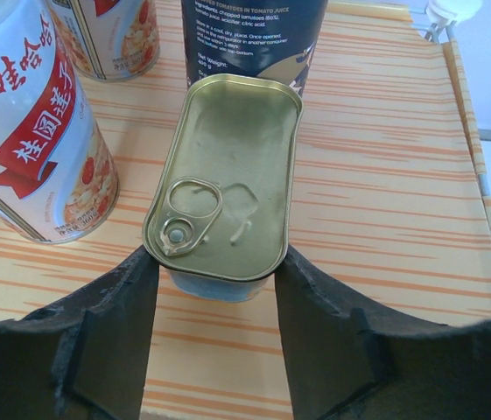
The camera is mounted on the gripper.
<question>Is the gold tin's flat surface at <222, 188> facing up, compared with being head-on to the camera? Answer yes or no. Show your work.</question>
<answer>Normal (right, down, forward): [0.06, -0.45, -0.89]
Result: Yes.</answer>
